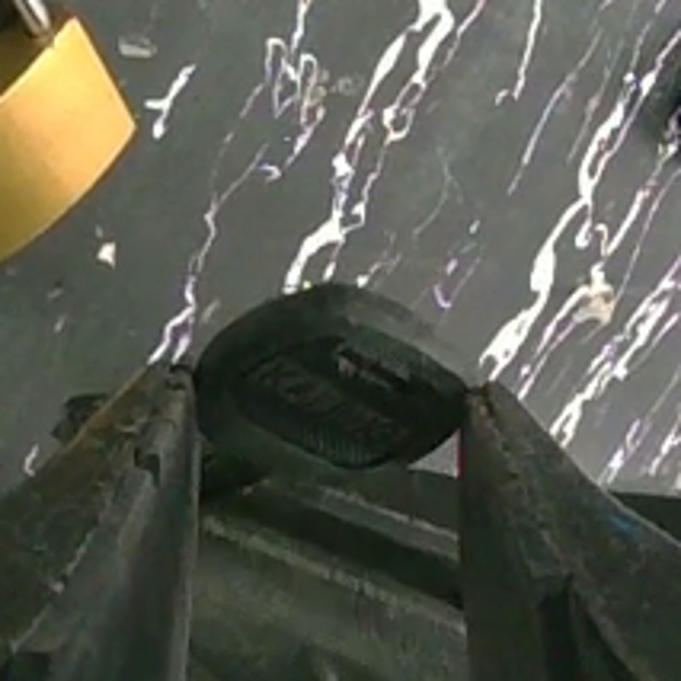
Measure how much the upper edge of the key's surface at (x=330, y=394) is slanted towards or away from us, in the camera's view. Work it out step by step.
Normal (right, down, forward): [-0.13, 0.71, -0.69]
Result: towards by 48°
